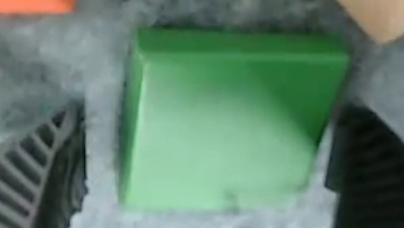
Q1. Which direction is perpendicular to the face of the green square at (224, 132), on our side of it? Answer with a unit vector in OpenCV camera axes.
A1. (0.21, 0.62, -0.76)

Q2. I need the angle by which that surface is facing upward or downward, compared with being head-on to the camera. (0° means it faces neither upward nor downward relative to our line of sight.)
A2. 41 degrees down

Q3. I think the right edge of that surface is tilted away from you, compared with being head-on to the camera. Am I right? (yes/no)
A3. yes

